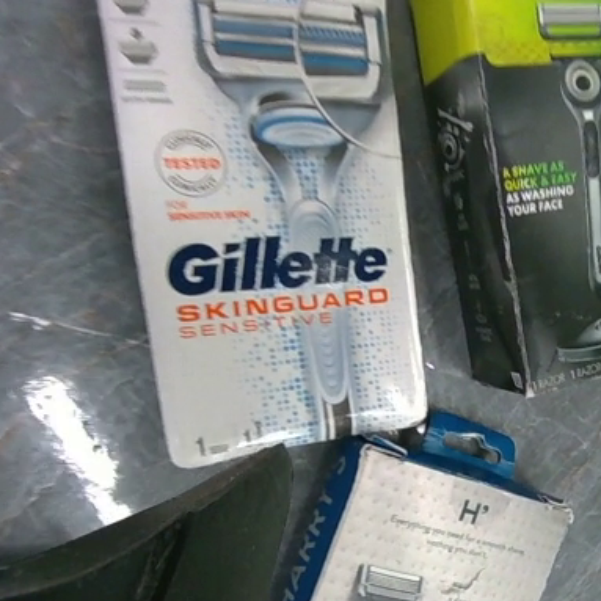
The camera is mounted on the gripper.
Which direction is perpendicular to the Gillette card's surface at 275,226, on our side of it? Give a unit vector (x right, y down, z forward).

[0.18, -0.02, -0.98]

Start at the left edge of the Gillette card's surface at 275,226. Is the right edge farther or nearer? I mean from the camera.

Farther.

